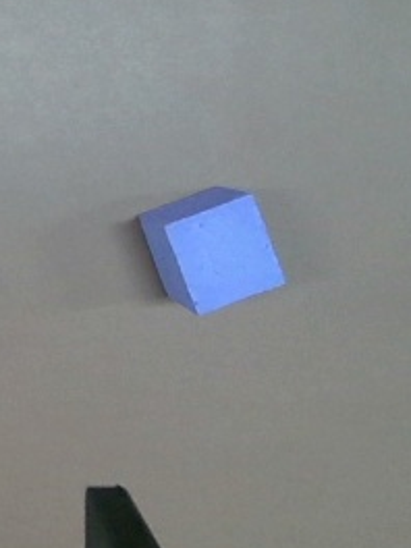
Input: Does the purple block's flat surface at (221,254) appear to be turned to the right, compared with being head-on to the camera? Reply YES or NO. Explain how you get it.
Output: Normal (right, down, forward): (0.30, 0.16, -0.94)
Result: YES
